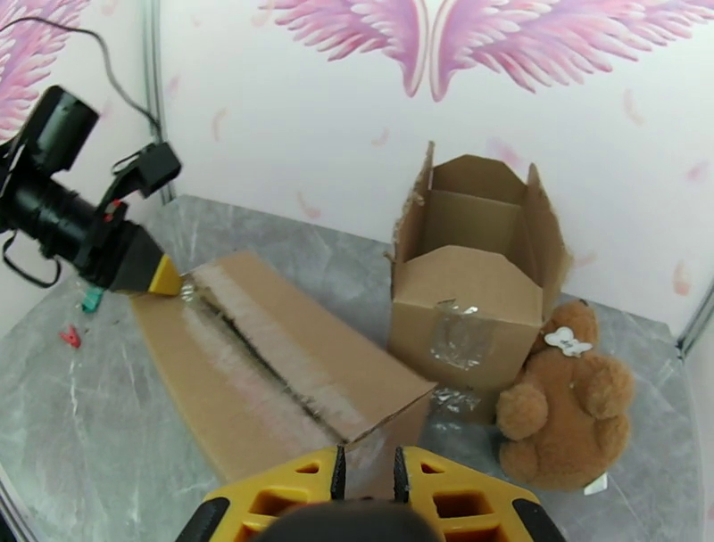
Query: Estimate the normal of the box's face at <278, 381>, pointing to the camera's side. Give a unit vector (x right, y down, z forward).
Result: x=-0.02, y=-0.81, z=-0.58
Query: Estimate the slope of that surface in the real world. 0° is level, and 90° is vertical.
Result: 4 degrees
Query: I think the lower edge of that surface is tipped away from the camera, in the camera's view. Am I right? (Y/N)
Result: N
